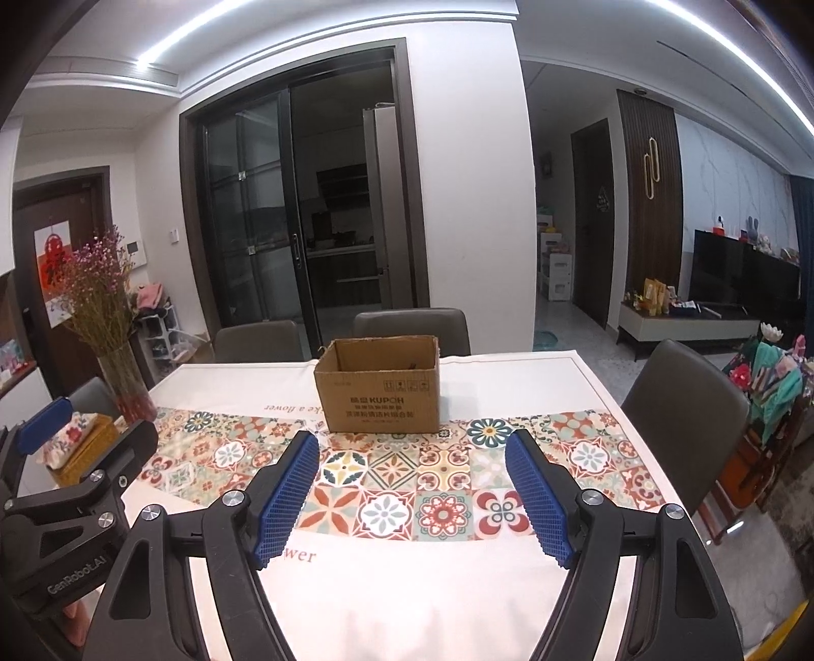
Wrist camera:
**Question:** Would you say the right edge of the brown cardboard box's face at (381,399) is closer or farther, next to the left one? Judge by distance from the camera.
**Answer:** Closer

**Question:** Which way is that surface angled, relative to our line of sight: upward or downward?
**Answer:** Down

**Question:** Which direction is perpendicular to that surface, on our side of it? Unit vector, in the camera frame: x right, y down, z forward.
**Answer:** x=-0.10, y=0.41, z=-0.91

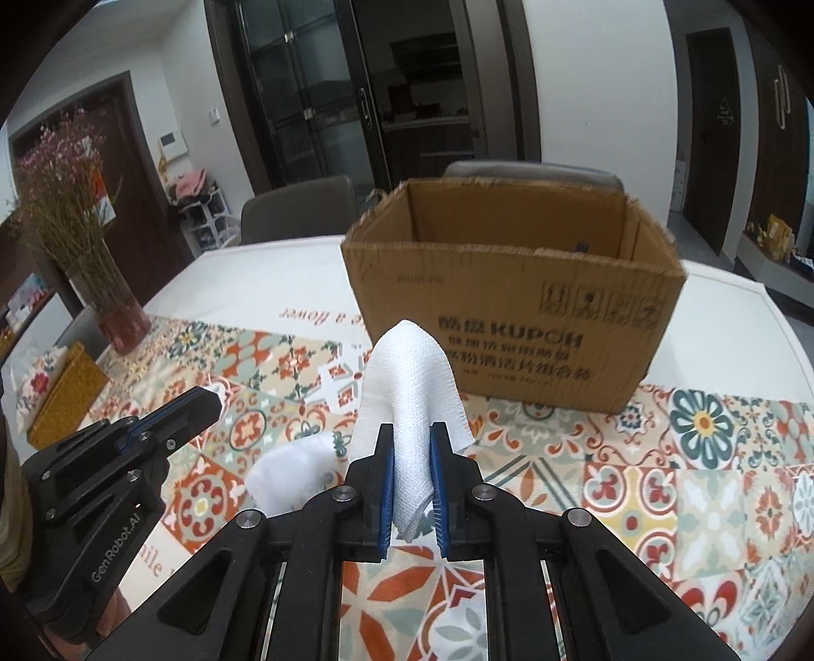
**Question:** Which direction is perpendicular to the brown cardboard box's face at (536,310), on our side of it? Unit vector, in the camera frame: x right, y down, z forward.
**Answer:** x=-0.34, y=0.68, z=-0.65

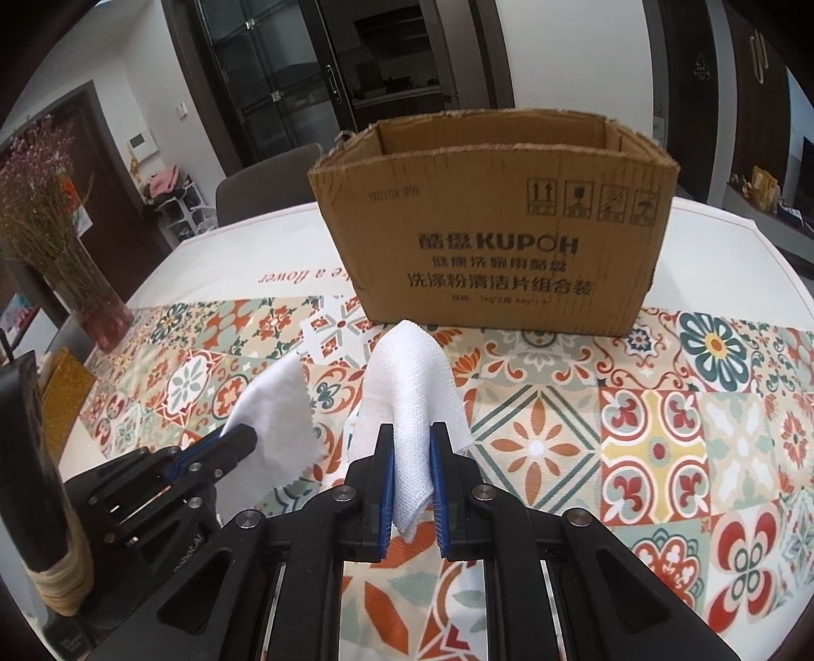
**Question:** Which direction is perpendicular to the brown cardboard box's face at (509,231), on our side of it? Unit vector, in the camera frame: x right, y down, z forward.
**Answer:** x=-0.25, y=0.76, z=-0.60

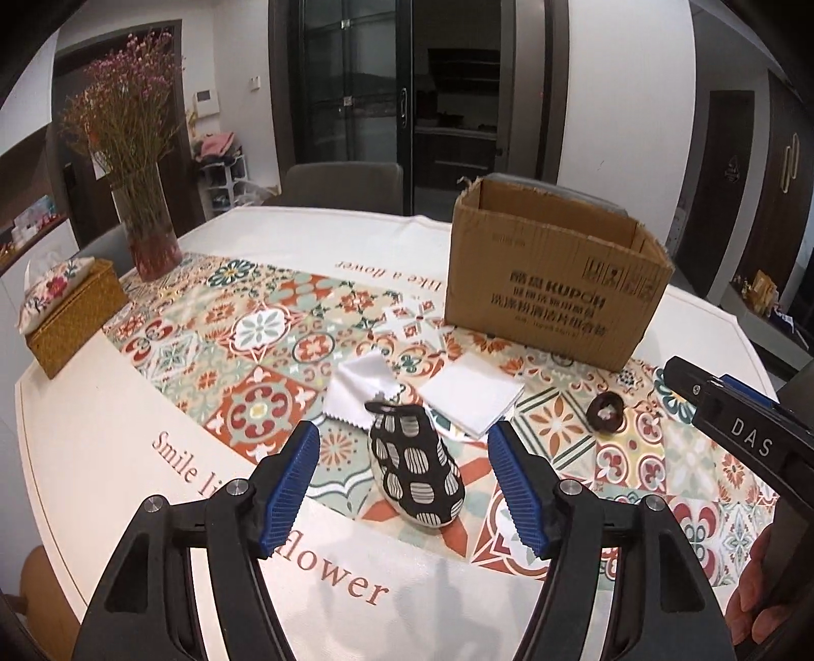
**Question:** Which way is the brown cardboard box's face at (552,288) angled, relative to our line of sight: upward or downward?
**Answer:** Down

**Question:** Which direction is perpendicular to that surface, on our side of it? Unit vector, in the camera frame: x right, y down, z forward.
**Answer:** x=-0.40, y=0.62, z=-0.68

